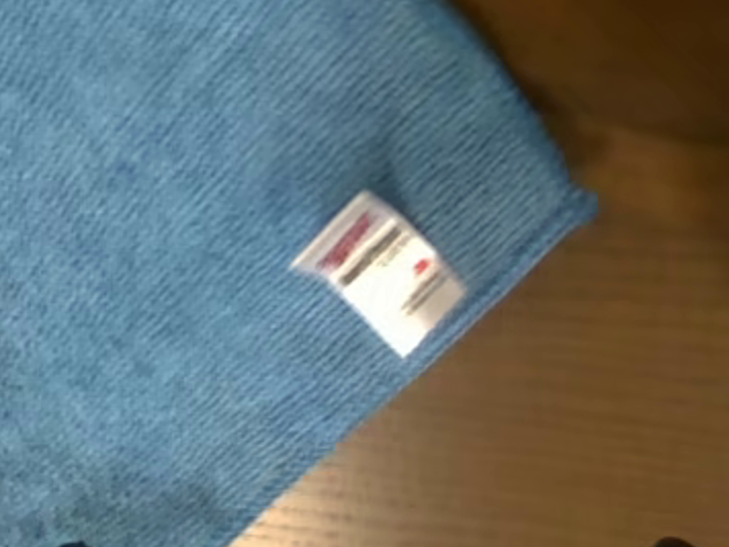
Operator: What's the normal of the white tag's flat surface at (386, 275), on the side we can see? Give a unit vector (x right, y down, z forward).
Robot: (-0.08, 0.25, -0.97)
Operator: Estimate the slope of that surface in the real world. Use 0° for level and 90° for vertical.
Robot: 1°
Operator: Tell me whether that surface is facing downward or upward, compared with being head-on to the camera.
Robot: Down
